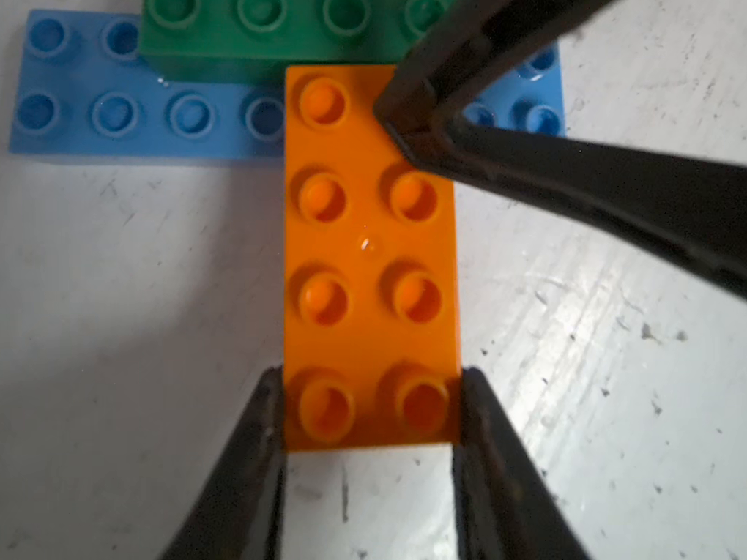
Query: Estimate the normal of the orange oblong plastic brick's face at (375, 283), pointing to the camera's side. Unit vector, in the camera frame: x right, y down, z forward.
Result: [0.11, 0.07, -0.99]
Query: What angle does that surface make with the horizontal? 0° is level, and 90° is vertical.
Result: 2°
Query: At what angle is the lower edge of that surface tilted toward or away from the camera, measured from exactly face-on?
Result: Away by 4°
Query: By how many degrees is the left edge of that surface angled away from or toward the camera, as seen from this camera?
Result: Toward by 7°
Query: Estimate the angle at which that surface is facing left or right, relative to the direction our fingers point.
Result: Right by 8°
